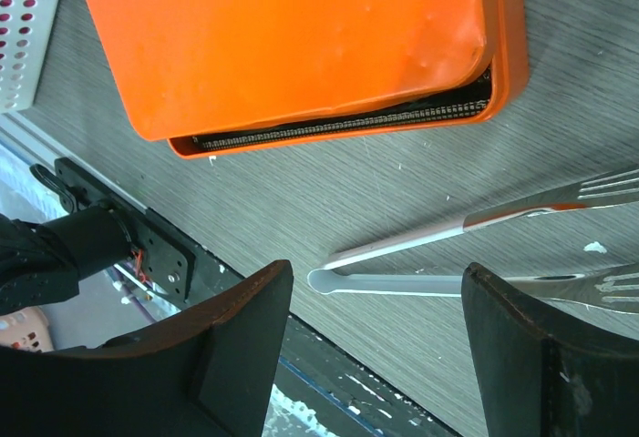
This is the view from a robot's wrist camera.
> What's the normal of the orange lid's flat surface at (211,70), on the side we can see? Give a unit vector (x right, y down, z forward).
(-0.55, 0.35, -0.76)
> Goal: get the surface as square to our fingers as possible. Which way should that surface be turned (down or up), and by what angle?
turn it 27 deg down
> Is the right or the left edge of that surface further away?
left
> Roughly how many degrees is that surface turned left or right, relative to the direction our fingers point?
28 deg left
